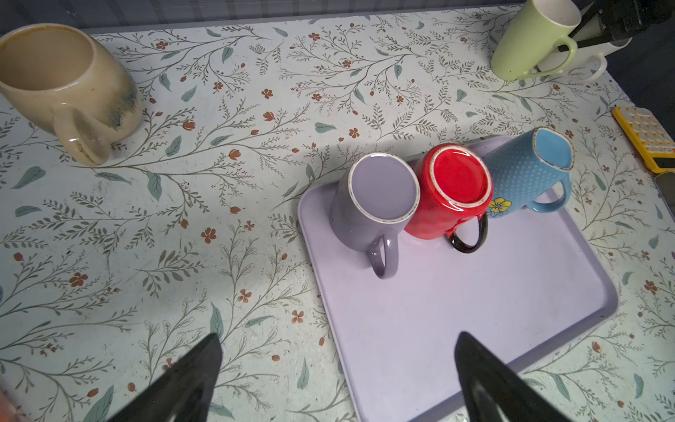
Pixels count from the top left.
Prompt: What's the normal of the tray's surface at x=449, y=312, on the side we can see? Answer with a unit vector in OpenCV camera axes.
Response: x=0.14, y=-0.35, z=-0.92

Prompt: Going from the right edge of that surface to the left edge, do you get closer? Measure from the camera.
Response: Yes

